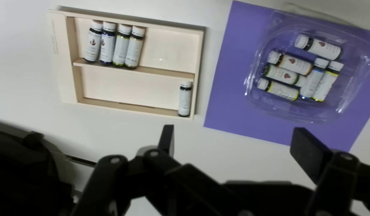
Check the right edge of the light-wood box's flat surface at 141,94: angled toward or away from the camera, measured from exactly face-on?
toward

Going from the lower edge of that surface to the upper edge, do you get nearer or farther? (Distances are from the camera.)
nearer

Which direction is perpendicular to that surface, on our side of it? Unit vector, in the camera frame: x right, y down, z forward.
x=-0.11, y=0.42, z=-0.90

